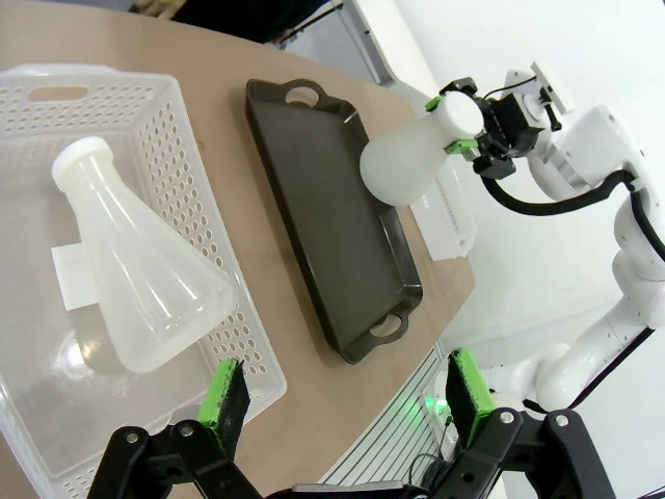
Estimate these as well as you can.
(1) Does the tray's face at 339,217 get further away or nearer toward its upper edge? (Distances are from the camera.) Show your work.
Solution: Normal (right, down, forward): x=0.78, y=-0.26, z=-0.57
Result: Further away.
